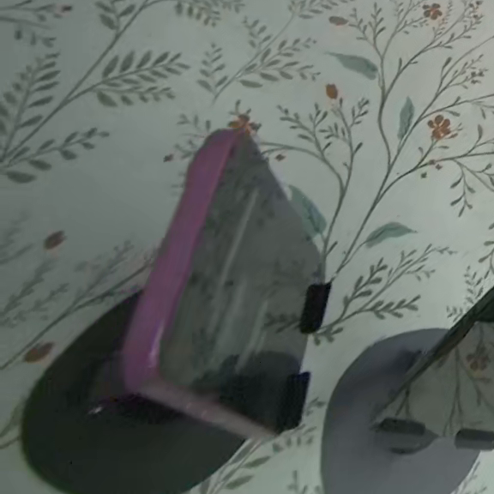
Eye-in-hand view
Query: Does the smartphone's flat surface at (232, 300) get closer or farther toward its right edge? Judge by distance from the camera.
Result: farther
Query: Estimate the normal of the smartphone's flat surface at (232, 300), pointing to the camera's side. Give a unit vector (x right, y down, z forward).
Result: [0.96, 0.04, -0.29]
